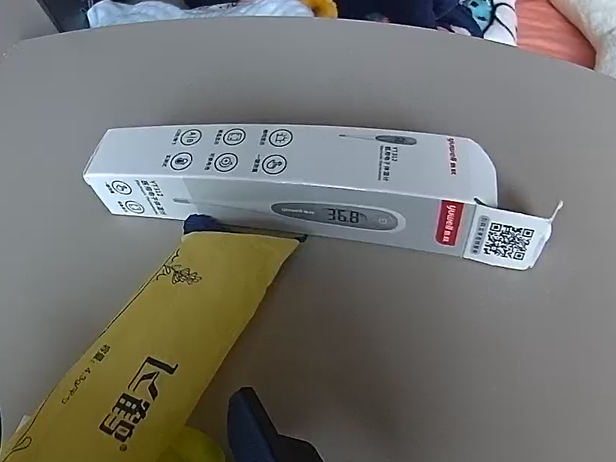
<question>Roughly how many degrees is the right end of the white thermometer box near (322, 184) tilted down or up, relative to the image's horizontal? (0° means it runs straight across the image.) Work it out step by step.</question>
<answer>Ends: right (551, 224); left (84, 168)
Result: 7 deg down.</answer>
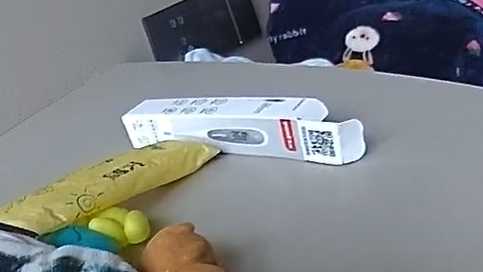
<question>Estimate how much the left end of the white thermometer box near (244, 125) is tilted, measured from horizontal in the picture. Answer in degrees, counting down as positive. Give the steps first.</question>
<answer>Ends: left (123, 117); right (366, 140)
Result: -5</answer>
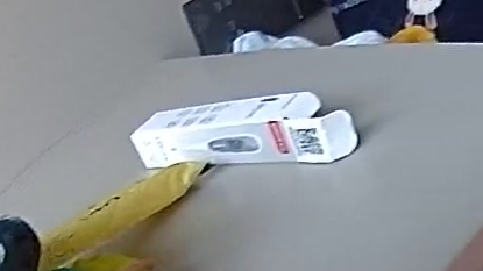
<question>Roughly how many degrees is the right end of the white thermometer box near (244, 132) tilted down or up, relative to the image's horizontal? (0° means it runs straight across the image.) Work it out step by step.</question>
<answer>Ends: right (357, 130); left (131, 139)
Result: 2 deg up.</answer>
